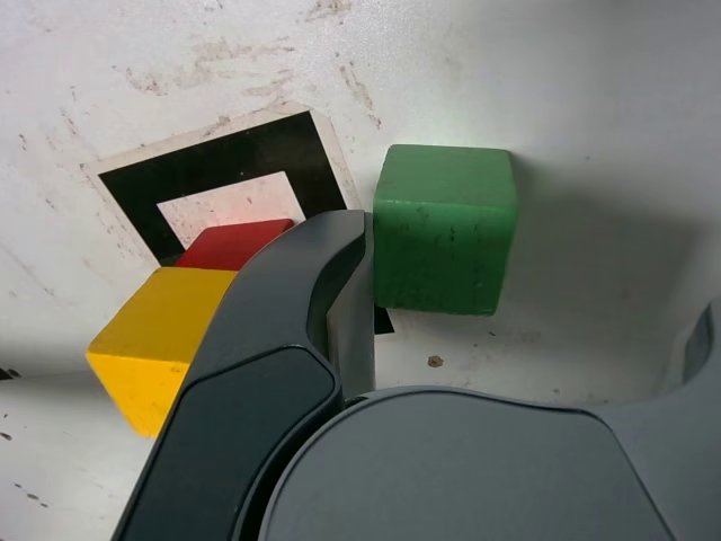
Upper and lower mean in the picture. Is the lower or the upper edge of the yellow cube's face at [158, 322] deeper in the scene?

The upper edge

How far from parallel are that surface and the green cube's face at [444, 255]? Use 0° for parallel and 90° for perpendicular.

87 deg

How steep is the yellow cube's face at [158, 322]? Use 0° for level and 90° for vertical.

88 deg

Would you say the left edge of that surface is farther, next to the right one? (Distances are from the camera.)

Yes

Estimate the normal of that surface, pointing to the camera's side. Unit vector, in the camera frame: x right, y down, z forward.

(-0.09, -0.77, -0.64)

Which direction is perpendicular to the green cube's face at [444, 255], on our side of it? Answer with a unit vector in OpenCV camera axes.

(-0.13, 0.60, -0.79)

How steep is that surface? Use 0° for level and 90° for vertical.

3 deg

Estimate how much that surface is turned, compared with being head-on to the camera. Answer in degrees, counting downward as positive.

35

